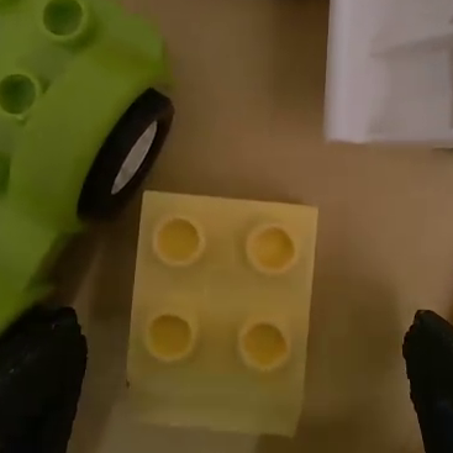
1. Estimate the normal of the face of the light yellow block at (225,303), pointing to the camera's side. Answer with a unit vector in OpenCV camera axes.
(-0.07, 0.05, -1.00)
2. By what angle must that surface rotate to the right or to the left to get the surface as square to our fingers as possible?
Turn it right by 2°.
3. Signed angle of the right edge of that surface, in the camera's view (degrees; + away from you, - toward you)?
-4
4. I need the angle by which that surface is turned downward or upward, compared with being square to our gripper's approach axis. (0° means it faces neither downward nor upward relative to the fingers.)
Up by 31°.
